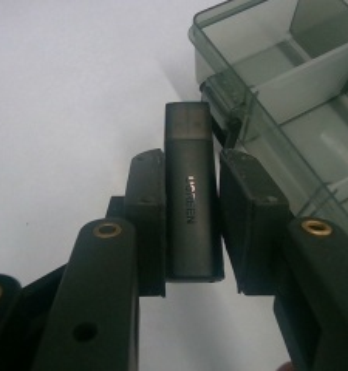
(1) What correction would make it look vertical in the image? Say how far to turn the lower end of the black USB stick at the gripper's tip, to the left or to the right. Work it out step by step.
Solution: Ends: lower (199, 281); upper (182, 103)
Result: Turn it 5 deg left.
